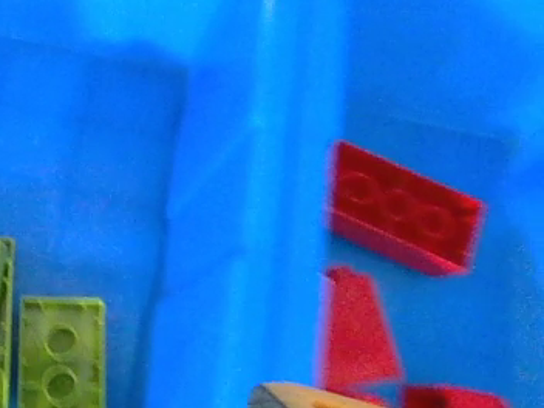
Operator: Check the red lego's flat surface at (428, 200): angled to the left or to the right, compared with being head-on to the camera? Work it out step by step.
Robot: Normal (right, down, forward): (0.36, -0.20, -0.91)
Result: to the right
